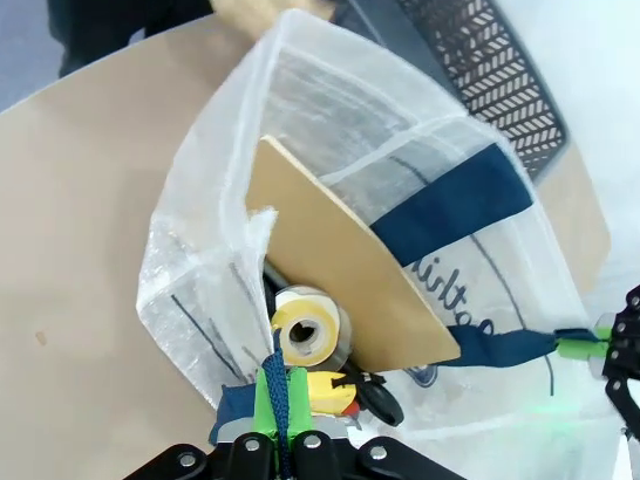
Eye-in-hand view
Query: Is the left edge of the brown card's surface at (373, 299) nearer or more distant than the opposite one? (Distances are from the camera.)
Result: more distant
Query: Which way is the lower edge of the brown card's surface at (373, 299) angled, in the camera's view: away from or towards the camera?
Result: away from the camera
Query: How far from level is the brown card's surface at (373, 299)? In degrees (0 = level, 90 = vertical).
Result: 72 deg
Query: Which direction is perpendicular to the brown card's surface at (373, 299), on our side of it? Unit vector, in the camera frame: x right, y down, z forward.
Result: (-0.44, 0.59, -0.68)
